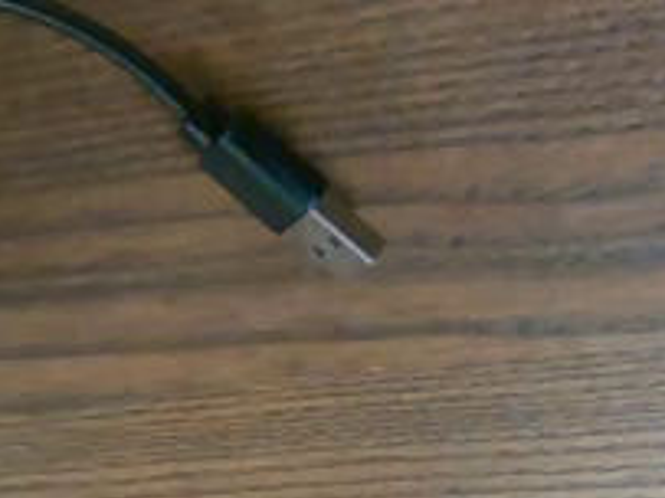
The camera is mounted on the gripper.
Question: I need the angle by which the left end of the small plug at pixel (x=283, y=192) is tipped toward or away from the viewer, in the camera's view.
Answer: 7 degrees toward.

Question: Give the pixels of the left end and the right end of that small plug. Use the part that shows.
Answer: (x=193, y=114) and (x=371, y=268)

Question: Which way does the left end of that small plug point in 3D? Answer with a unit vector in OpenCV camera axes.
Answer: (-0.75, -0.64, -0.18)

